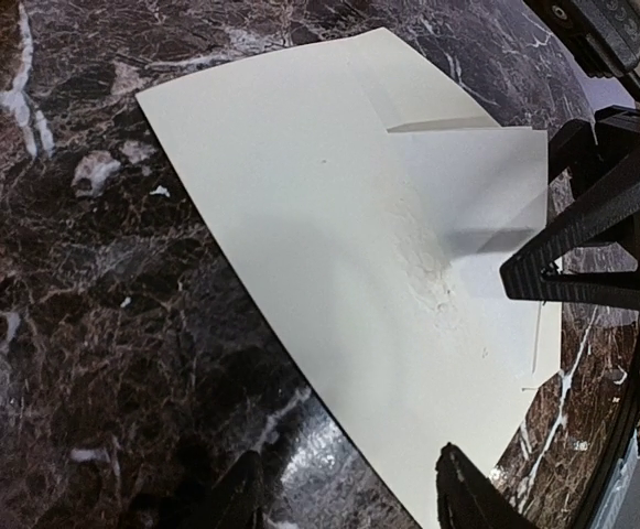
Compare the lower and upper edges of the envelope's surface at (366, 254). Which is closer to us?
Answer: lower
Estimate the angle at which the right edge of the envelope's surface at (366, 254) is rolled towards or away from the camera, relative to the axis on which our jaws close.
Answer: away by 34 degrees
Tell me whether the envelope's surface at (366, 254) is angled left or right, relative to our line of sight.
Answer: right
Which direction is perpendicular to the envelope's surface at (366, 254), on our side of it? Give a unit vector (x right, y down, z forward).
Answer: (0.49, -0.20, -0.85)
